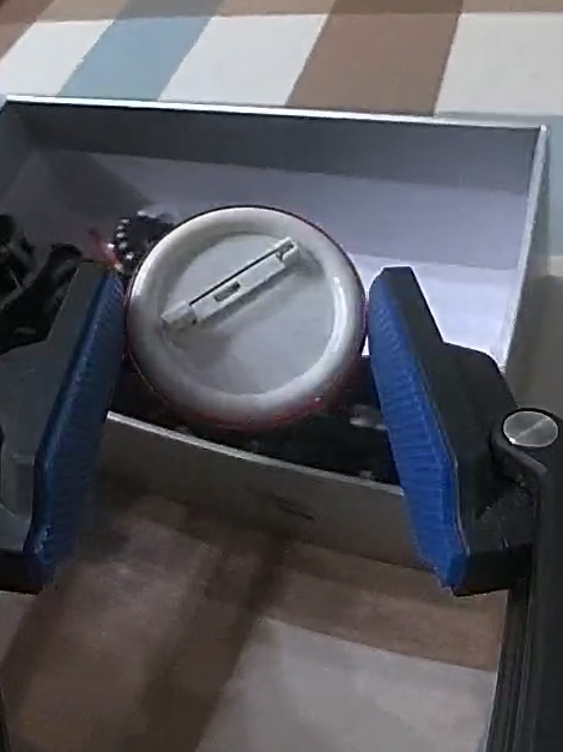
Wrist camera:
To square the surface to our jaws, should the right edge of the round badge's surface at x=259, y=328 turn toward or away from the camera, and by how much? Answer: turn it away from the camera by 4°
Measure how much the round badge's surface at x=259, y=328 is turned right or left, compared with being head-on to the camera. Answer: left by 3°
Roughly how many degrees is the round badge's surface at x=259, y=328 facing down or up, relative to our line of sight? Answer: up by 20°
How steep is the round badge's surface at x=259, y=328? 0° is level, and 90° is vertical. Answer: 18°
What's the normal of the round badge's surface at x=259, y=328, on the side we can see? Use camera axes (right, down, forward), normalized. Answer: x=-0.03, y=-0.29, z=-0.96
